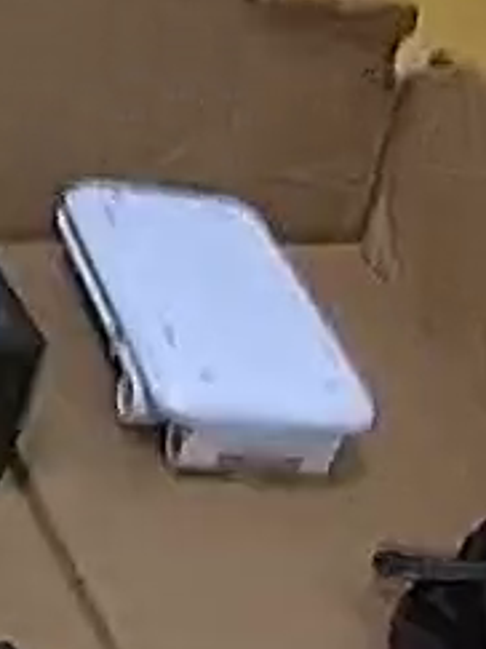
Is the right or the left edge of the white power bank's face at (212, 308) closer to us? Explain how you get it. Normal (right, down, forward): [0.30, -0.81, -0.50]
Result: Left
